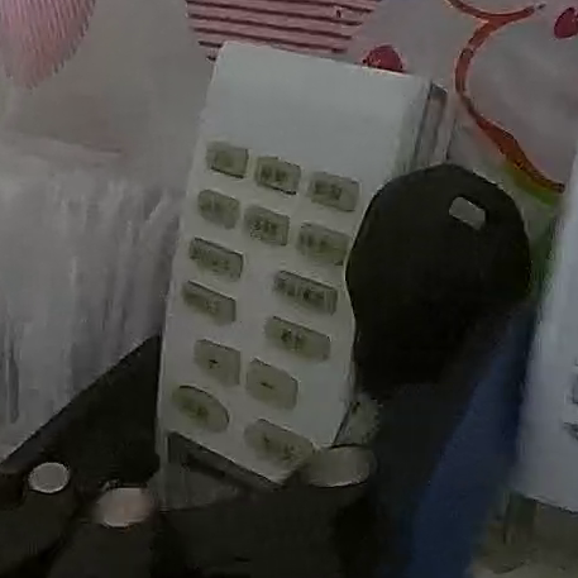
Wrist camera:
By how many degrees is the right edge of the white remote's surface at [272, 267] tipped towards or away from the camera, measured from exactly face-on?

37° towards

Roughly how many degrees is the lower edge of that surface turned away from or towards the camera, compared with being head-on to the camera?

0°

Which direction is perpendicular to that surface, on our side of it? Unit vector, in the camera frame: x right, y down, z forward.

[-0.58, 0.03, -0.81]

